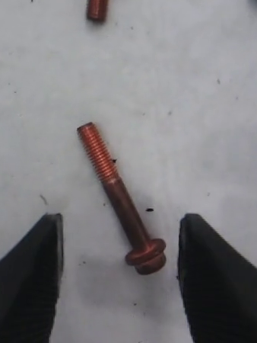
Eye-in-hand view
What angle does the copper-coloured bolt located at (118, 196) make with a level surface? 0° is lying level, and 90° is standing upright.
3 degrees

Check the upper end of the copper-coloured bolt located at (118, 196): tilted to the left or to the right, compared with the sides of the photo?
Left

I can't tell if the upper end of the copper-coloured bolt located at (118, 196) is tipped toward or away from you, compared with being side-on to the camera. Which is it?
Toward

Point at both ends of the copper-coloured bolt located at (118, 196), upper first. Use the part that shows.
(84, 124) and (154, 272)

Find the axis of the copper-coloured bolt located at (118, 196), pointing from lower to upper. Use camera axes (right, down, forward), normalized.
x=-0.42, y=-0.90, z=-0.14

